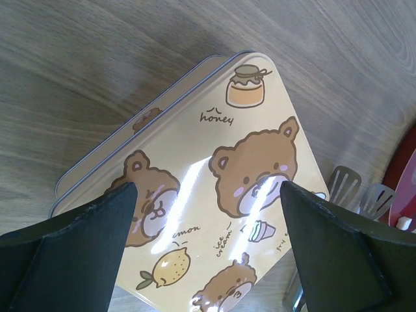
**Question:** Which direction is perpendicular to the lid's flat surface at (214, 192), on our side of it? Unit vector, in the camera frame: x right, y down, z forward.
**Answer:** [0.45, 0.32, -0.83]

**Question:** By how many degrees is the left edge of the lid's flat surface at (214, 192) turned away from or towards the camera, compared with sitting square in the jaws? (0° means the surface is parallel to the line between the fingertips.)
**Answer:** 27° towards

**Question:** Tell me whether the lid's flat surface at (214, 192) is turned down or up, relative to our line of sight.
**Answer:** Down

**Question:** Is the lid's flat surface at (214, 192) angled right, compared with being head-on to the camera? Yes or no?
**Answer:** Yes

